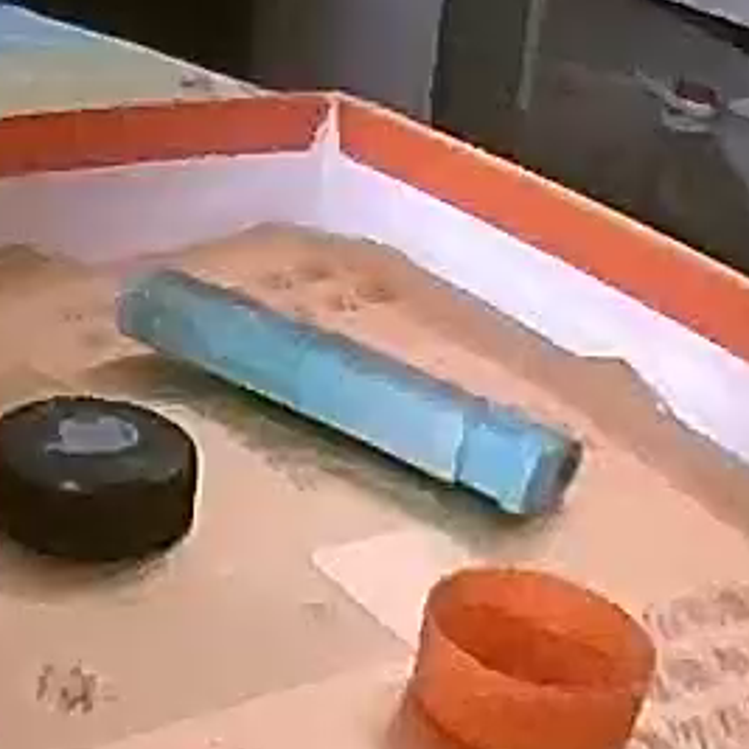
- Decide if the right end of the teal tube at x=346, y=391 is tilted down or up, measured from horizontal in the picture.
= Down.
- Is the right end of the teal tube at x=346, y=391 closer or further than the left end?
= Closer.
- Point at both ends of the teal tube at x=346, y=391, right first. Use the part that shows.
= x=565, y=497 and x=121, y=296
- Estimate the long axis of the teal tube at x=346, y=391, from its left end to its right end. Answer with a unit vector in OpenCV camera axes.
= [0.81, 0.37, -0.45]
